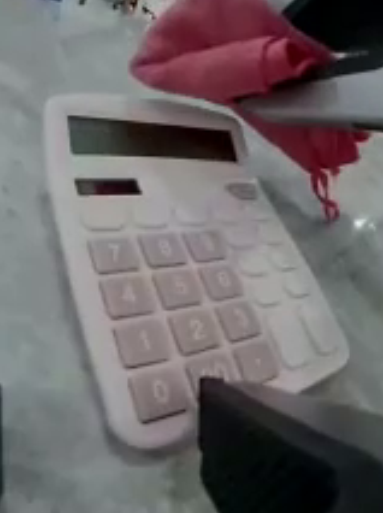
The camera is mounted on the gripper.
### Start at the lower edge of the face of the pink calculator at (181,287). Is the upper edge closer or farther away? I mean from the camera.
farther away

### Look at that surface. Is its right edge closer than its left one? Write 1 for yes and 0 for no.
0

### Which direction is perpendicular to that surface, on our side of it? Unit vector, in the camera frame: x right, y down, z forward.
x=0.47, y=-0.51, z=-0.72

